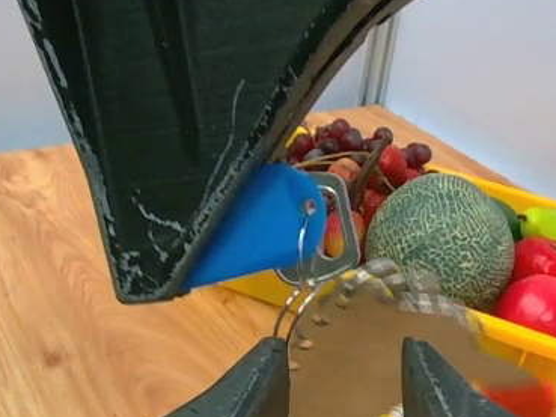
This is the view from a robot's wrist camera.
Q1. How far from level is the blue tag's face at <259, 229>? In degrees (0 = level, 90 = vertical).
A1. 70°.

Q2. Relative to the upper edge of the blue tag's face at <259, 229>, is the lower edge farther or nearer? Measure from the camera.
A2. Farther.

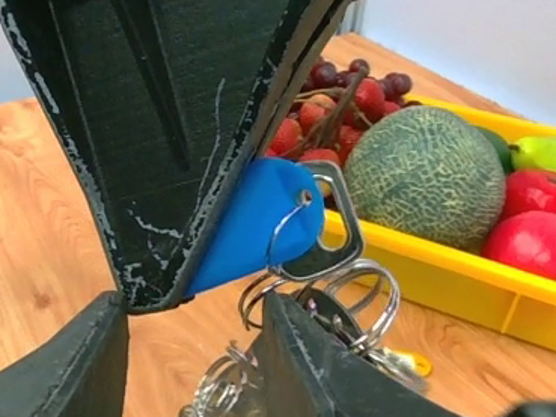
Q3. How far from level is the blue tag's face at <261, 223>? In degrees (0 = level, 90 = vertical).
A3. 65°.

